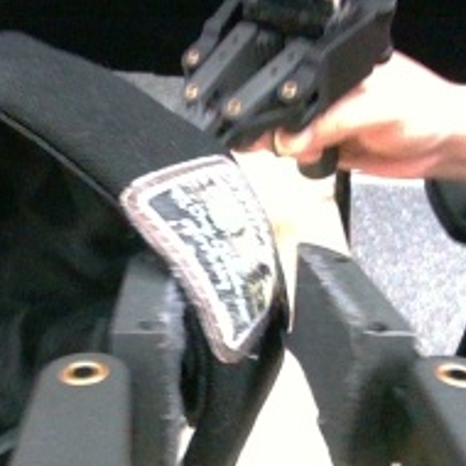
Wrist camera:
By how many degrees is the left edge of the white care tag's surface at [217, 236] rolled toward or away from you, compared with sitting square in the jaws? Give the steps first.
Normal (right, down, forward): (0.68, -0.28, -0.67)
Line between the fingertips: (1.00, 0.00, 0.08)
Result: Toward by 39 degrees.
